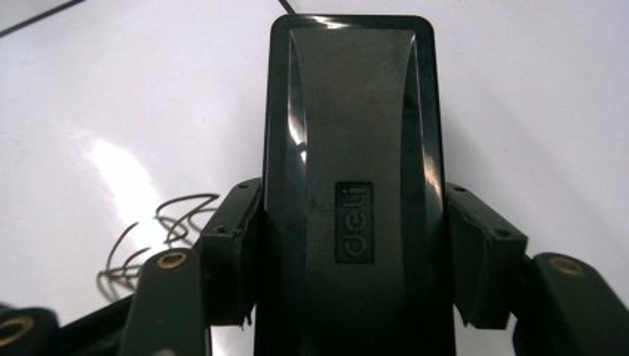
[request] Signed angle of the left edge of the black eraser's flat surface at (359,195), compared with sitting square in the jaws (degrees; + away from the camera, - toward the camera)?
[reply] 2
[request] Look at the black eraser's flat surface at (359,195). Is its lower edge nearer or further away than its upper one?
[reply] Nearer.
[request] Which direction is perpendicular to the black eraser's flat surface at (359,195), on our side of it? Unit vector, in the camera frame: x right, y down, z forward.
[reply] (-0.03, -0.20, -0.98)
